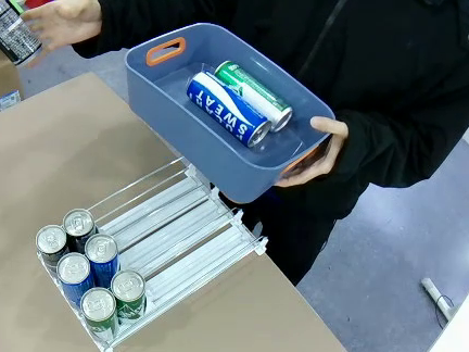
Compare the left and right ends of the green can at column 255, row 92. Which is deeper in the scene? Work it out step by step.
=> Ends: left column 220, row 64; right column 288, row 121
Axis, right to left (right, down, forward): (-0.68, -0.68, 0.26)
Result: Left.
